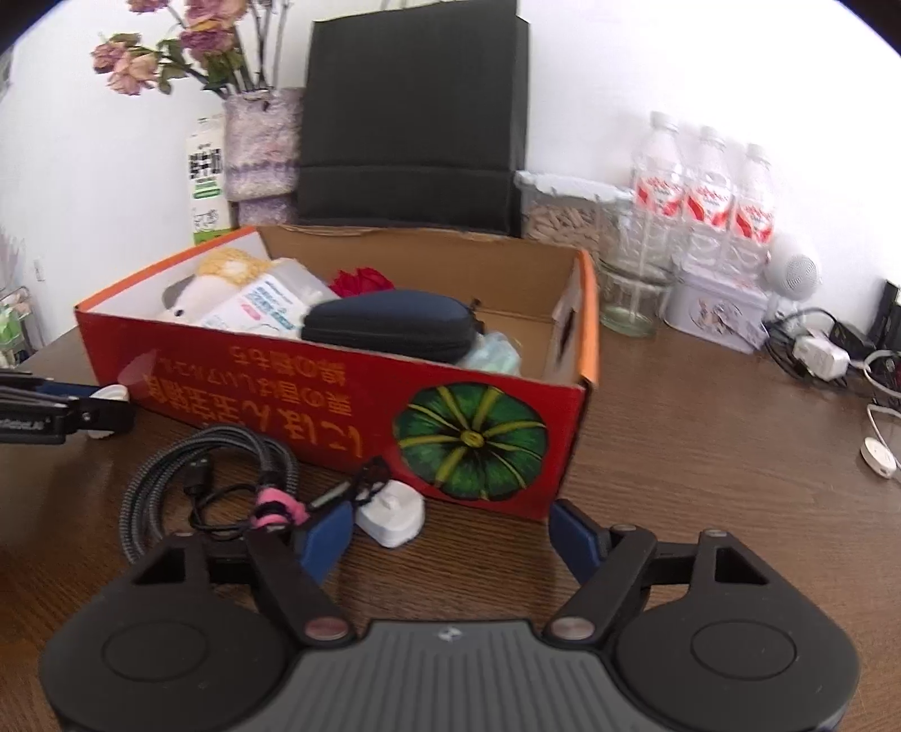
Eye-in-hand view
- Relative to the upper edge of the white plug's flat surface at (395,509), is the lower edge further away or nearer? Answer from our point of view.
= nearer
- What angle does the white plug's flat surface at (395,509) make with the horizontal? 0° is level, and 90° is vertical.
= 9°
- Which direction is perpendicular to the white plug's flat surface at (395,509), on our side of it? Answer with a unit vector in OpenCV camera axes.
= x=0.14, y=-0.79, z=-0.60
